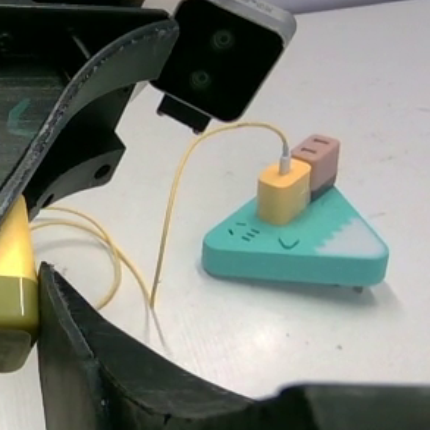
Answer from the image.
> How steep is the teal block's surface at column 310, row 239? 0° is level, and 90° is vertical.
10°
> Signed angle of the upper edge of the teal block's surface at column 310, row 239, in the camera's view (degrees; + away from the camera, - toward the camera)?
47
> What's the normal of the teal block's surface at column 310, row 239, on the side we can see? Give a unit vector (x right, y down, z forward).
x=0.03, y=-0.76, z=-0.65
